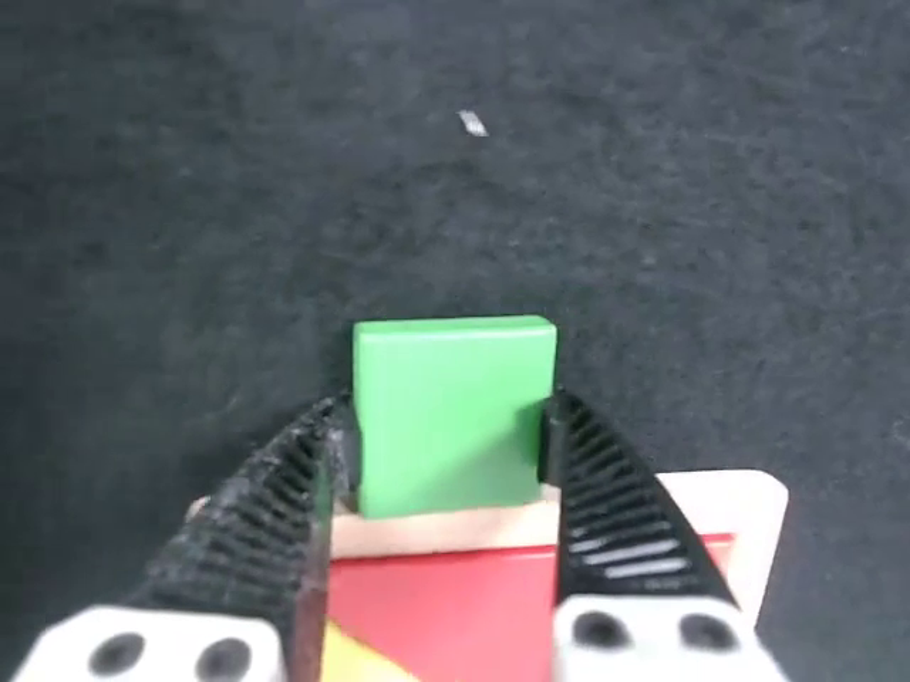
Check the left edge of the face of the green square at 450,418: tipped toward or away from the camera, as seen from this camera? toward
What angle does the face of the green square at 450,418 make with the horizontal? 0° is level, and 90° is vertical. 1 deg
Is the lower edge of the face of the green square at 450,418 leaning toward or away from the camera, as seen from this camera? away
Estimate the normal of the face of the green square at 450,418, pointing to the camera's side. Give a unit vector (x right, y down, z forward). x=0.21, y=0.32, z=-0.93
